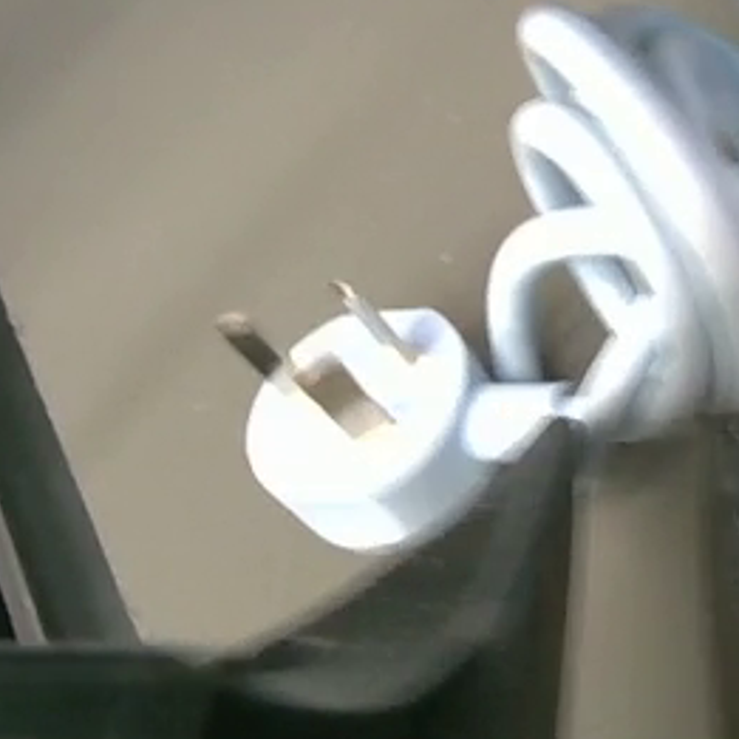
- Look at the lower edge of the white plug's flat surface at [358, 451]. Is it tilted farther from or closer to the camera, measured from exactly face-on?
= Closer to the camera.
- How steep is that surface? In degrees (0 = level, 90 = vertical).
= 8°.
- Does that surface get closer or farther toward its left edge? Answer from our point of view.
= Farther.
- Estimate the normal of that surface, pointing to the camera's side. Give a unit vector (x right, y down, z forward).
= (-0.54, -0.30, -0.78)
